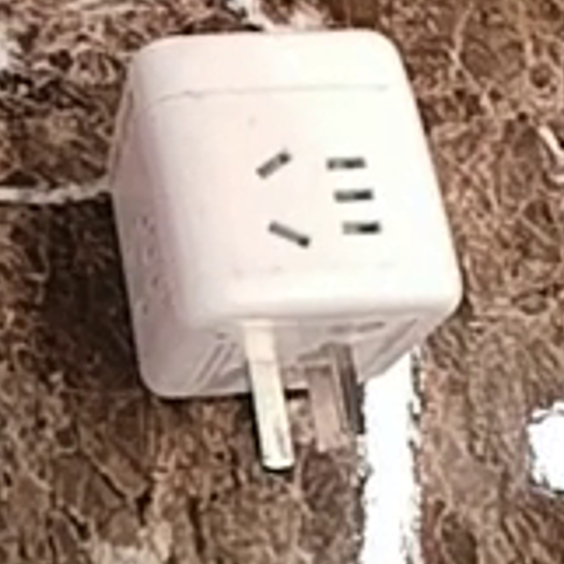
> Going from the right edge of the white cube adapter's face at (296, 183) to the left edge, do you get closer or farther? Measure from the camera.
Closer
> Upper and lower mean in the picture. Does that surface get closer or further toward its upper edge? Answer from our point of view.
Further
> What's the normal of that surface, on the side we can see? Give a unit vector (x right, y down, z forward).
(0.25, -0.35, -0.90)
